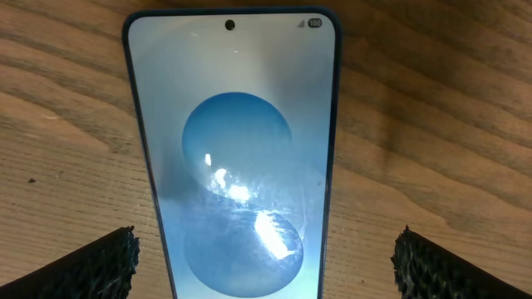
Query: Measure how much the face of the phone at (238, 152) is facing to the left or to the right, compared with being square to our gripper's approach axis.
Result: 0 deg
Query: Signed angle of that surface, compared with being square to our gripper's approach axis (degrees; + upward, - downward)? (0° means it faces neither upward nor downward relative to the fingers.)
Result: 5
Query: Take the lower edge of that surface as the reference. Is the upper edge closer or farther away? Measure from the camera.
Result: closer
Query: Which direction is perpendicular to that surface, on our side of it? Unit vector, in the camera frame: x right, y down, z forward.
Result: x=-0.01, y=0.36, z=-0.93
